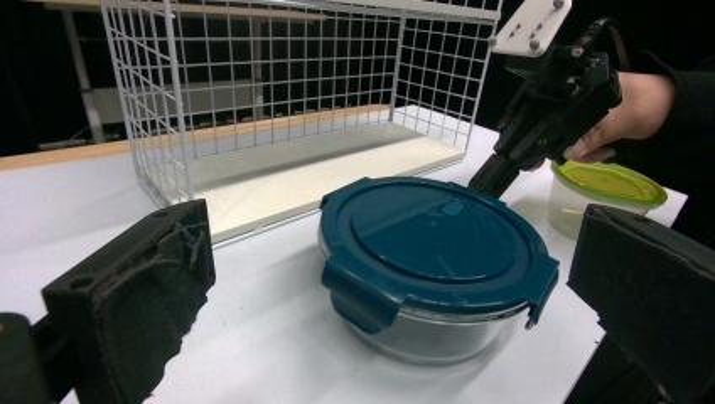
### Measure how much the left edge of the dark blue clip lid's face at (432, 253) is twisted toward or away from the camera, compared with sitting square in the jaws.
7° toward

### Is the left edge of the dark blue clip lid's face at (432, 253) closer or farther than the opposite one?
closer

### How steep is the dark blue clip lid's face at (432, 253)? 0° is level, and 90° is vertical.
1°

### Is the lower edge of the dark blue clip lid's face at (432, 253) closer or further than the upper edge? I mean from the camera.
closer

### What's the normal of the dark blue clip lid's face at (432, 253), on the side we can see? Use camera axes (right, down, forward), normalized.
[0.12, -0.87, -0.48]

